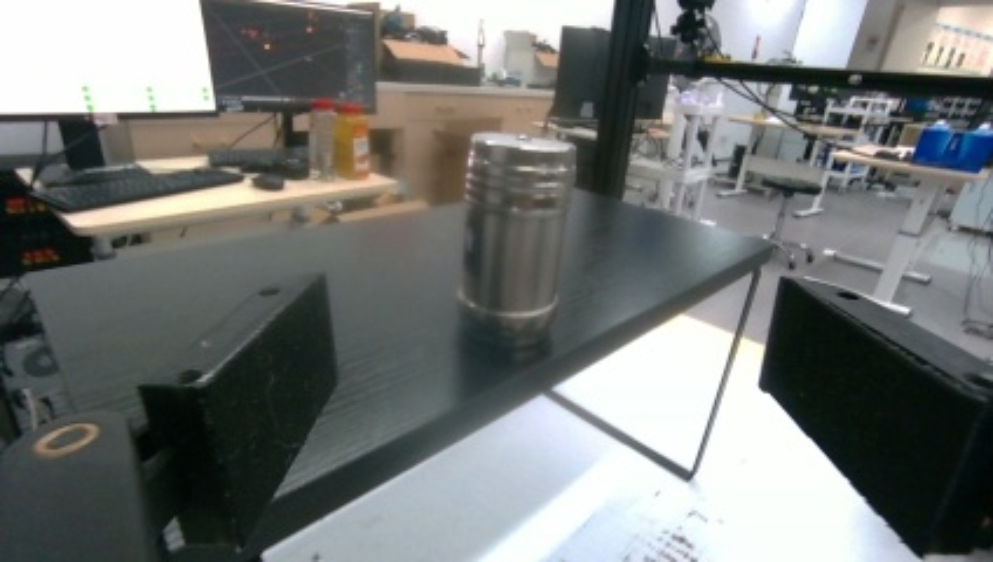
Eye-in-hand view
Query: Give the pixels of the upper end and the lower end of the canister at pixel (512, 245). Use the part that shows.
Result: (524, 135) and (500, 352)
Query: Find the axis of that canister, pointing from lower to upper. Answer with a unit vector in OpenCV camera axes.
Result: x=0.09, y=-0.91, z=-0.41
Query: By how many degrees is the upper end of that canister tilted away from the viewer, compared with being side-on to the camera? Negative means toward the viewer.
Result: -21
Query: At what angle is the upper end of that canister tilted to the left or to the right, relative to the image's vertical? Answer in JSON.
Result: {"direction": "right", "degrees": 6}
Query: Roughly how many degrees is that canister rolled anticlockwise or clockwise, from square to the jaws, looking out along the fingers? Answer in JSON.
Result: {"direction": "clockwise", "degrees": 5}
